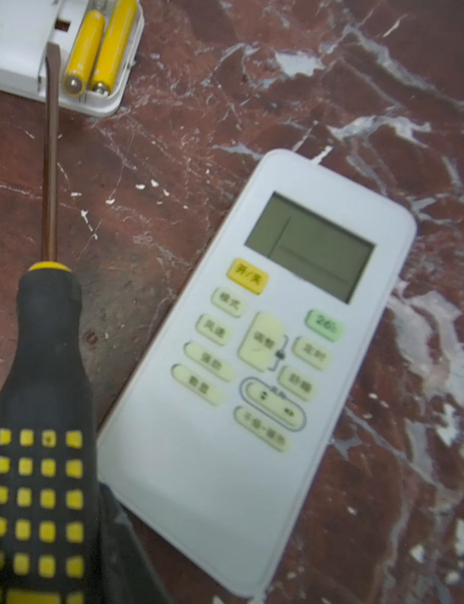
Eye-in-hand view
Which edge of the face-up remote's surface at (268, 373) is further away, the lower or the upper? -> Upper
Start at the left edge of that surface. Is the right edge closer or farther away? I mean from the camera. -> Farther away
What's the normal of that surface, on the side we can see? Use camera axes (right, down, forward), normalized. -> (0.42, -0.33, -0.85)
